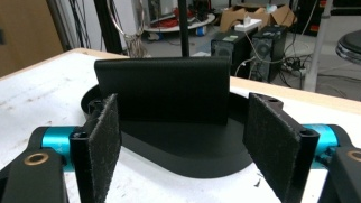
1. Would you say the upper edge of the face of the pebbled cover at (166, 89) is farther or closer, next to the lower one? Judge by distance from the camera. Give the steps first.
Normal (right, down, forward): x=-0.19, y=0.46, z=-0.87
Result: Closer.
